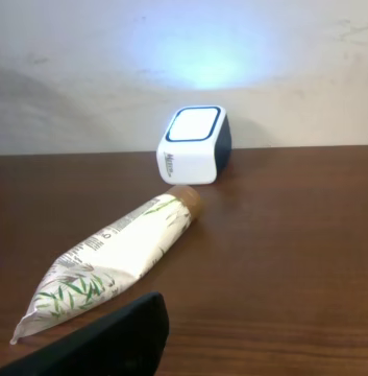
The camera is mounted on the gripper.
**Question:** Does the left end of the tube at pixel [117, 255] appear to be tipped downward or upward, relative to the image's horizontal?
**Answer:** downward

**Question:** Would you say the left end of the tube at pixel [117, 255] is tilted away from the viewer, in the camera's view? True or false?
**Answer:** false

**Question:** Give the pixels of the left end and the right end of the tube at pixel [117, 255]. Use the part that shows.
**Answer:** [6, 339] and [197, 193]

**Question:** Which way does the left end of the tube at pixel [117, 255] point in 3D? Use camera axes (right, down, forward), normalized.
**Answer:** (-0.64, 0.49, -0.59)

